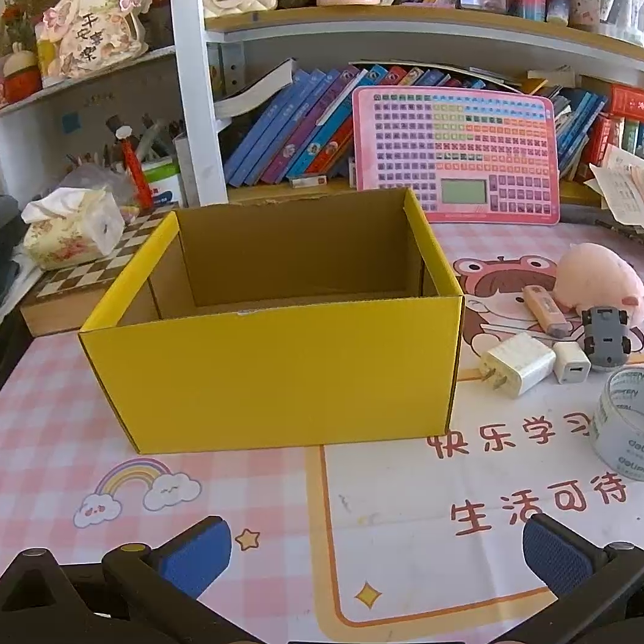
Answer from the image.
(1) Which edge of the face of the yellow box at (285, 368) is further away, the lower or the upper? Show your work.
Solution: Normal (right, down, forward): [-0.01, 0.56, -0.83]
Result: Lower
